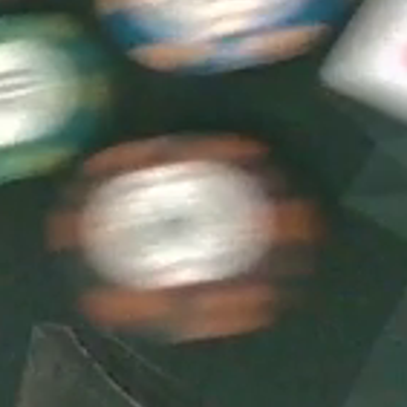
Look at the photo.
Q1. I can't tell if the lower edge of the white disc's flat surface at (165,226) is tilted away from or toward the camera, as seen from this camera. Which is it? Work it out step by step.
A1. Normal (right, down, forward): (-0.12, -0.17, -0.98)
Result: toward

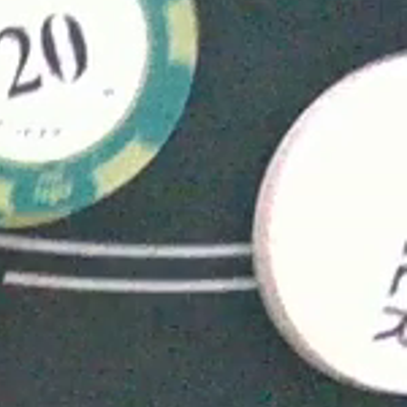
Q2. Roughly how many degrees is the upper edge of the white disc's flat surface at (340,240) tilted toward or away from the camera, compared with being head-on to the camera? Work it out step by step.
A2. Normal (right, down, forward): (0.49, 0.00, -0.87)
Result: toward by 2 deg

